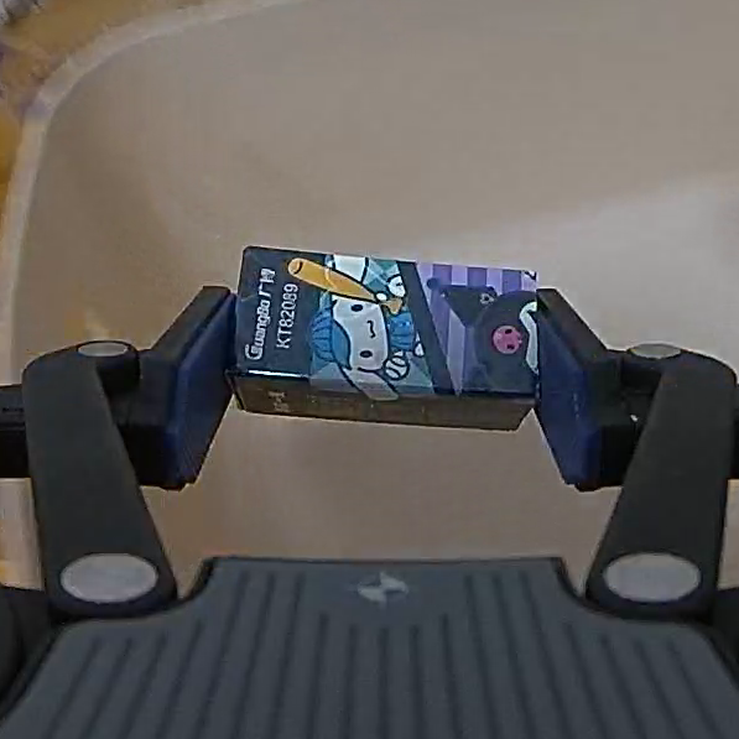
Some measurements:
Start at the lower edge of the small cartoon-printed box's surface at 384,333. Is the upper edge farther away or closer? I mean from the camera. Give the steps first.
Normal (right, down, forward): [0.08, -0.42, -0.90]
Result: farther away

